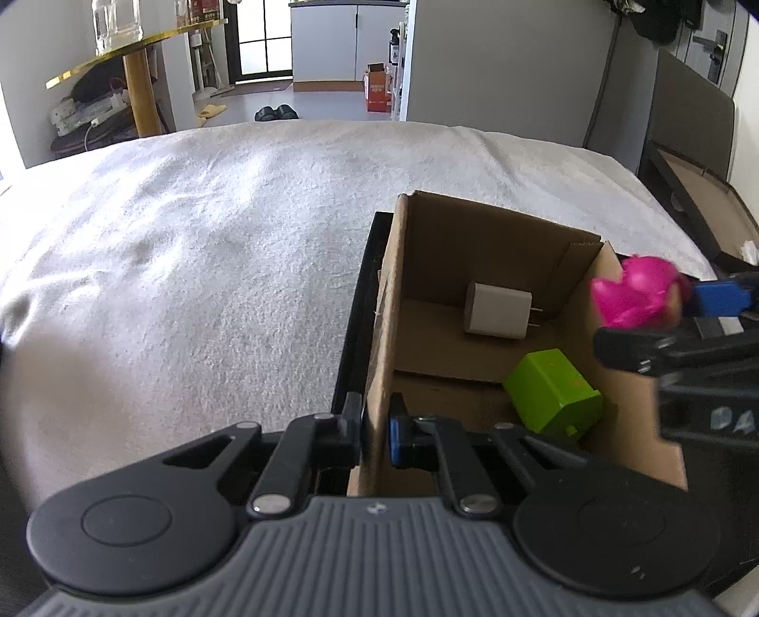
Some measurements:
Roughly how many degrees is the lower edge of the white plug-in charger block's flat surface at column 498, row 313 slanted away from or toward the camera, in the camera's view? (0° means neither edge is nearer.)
7° away from the camera

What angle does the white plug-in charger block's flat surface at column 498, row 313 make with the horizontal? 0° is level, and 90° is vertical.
48°

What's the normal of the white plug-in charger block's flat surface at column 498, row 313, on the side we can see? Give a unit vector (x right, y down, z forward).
(-0.05, 0.09, -0.99)

